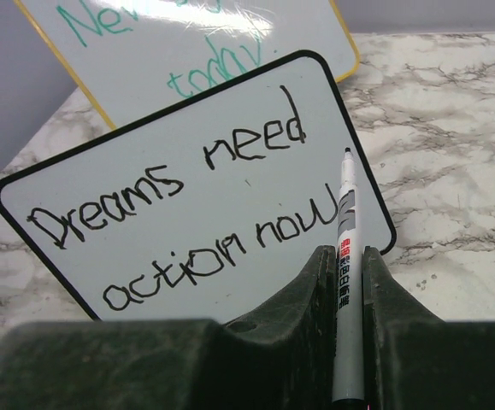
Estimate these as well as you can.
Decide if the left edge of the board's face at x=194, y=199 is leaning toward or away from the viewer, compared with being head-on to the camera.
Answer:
Away from the viewer.
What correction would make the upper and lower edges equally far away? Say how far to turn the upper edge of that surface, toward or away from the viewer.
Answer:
Turn it 18° away from the viewer.
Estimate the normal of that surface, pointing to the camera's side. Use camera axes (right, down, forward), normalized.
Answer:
[-0.10, 0.31, -0.94]
